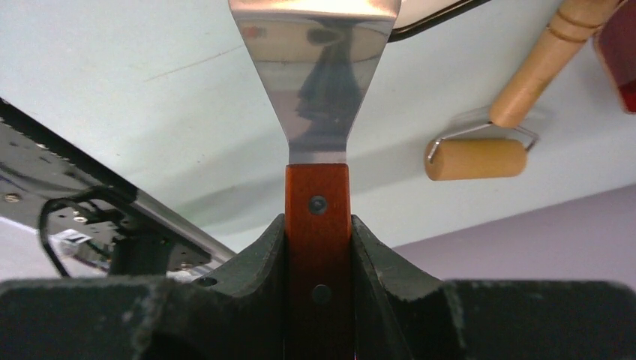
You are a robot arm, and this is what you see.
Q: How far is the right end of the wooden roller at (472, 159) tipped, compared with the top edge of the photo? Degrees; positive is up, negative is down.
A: 3
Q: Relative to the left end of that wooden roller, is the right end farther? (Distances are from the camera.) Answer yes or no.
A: yes
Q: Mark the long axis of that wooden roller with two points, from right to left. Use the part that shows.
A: (527, 157) and (424, 162)
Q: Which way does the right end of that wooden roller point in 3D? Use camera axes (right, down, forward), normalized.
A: (0.99, -0.05, 0.15)
